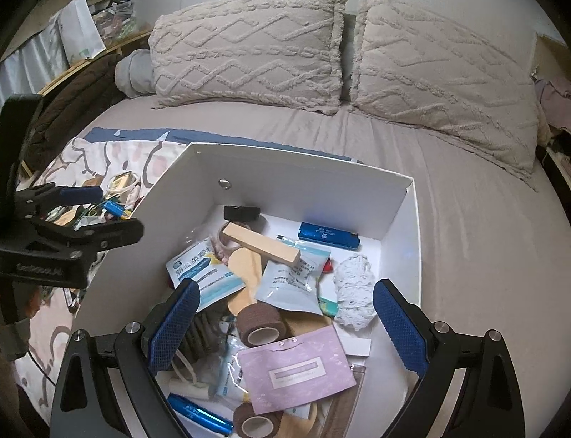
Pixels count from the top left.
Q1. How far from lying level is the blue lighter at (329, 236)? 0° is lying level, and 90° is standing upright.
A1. 2 degrees

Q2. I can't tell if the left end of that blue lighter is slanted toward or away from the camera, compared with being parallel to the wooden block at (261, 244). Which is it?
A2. toward the camera

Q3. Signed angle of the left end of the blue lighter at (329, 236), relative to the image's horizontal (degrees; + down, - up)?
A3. -13

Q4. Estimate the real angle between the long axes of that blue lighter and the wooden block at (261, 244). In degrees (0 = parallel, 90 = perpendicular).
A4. 13 degrees

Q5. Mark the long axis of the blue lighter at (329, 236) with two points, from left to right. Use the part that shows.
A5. (299, 229) and (359, 243)

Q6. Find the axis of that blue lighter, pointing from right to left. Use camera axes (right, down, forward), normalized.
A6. (-0.95, -0.21, 0.24)

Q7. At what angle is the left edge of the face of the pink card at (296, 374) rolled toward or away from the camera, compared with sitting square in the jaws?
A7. 4 degrees away from the camera

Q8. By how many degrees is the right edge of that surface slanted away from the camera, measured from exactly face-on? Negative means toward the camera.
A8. -2

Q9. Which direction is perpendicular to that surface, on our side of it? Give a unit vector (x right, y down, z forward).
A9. (-0.08, -0.65, -0.75)

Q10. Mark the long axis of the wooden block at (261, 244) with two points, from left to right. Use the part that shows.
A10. (224, 227) and (298, 260)

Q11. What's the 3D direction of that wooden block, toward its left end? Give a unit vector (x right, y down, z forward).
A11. (-0.85, -0.30, 0.42)

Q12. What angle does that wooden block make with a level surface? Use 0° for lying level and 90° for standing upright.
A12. 7 degrees

